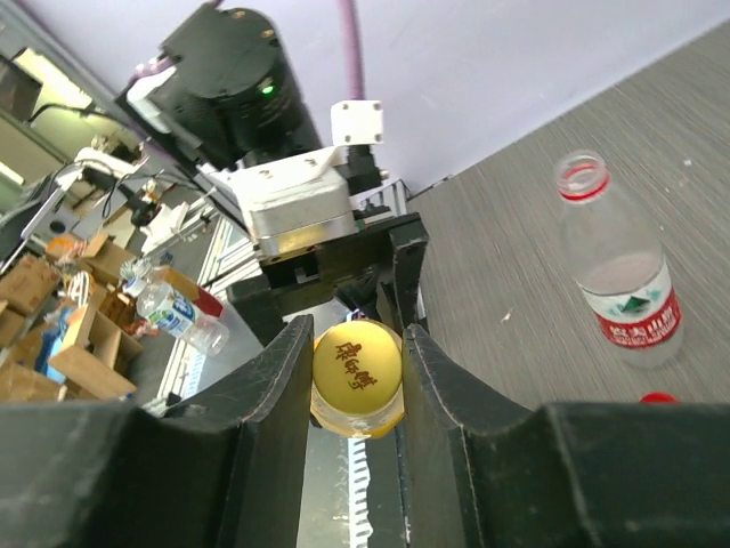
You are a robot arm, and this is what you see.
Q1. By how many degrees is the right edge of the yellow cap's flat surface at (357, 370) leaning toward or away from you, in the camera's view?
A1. 1° toward me

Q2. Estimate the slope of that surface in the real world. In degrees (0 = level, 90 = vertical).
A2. 44°

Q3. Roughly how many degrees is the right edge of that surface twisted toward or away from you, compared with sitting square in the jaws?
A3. 0°

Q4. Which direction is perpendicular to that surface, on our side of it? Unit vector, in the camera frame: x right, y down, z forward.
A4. x=0.00, y=-0.22, z=-0.98

